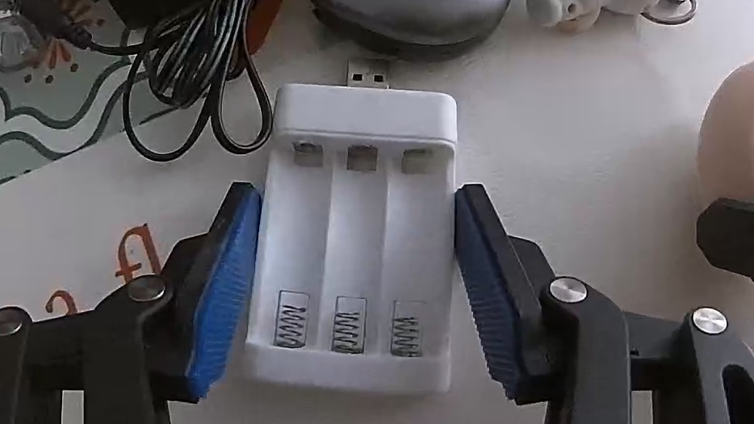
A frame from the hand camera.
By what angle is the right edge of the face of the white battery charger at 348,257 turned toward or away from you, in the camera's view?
0 degrees
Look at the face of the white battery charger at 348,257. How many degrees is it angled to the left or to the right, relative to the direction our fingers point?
1 degree left
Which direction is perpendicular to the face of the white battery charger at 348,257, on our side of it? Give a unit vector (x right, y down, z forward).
x=0.05, y=-0.20, z=-0.98
